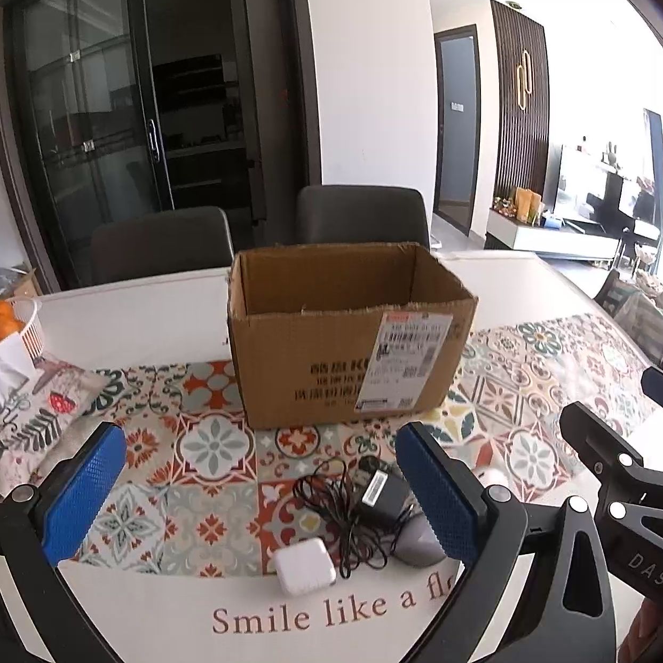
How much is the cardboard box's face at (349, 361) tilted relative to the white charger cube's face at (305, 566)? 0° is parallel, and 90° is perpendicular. 90°.
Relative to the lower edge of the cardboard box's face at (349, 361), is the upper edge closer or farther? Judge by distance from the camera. Closer.
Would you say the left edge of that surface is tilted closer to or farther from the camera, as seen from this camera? Closer.
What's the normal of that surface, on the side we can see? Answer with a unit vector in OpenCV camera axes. (0.18, 0.60, -0.78)
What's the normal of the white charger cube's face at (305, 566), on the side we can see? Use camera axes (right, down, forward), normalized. (0.05, -0.79, -0.61)
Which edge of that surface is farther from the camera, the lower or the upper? Upper.
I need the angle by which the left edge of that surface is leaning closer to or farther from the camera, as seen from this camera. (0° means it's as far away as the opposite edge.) Closer by 2°.
